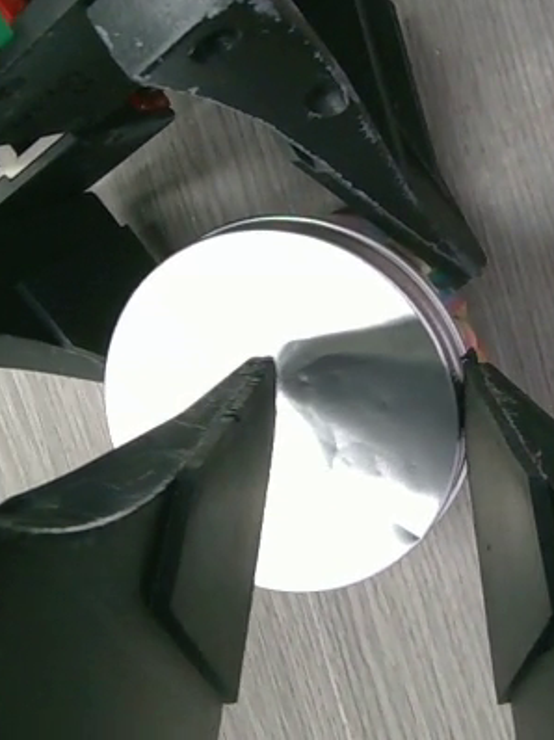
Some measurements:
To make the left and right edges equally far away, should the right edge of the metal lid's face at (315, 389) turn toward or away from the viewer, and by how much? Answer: Turn it 20 degrees away from the viewer.
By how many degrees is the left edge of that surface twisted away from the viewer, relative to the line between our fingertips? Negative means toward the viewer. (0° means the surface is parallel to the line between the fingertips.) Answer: 14
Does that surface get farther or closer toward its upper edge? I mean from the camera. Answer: Closer.
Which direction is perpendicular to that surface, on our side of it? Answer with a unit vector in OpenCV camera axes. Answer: x=-0.37, y=0.25, z=-0.89
